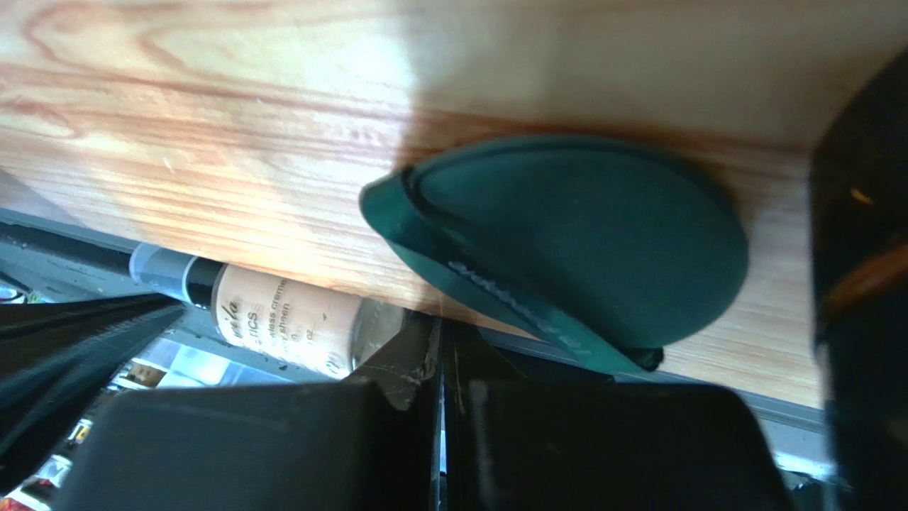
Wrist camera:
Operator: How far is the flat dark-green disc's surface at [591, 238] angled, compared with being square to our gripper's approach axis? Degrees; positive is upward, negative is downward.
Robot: 0
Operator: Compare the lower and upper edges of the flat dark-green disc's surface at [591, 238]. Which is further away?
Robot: Lower
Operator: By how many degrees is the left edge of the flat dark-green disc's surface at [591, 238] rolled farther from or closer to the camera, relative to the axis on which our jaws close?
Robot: Farther by 8°
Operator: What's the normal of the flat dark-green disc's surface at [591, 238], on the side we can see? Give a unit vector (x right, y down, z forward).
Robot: (-0.13, 0.77, -0.63)
